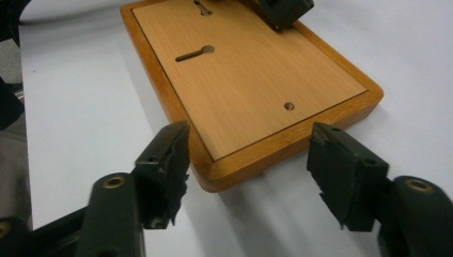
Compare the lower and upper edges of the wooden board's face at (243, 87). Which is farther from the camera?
The upper edge
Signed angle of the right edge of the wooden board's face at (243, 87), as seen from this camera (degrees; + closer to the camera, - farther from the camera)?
0
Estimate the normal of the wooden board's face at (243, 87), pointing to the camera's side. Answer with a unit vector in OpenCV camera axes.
(-0.05, -0.54, -0.84)
